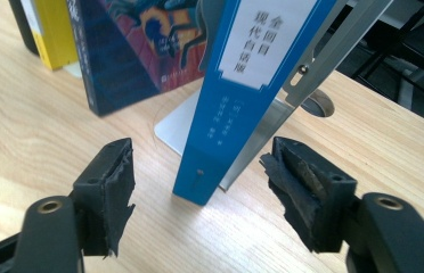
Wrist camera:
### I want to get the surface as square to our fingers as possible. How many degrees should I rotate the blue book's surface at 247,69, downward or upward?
turn it upward by 31°

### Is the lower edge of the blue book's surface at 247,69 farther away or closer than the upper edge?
farther away

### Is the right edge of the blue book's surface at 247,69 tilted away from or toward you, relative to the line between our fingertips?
toward me

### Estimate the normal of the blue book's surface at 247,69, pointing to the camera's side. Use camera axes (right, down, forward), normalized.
(-0.15, 0.73, -0.67)

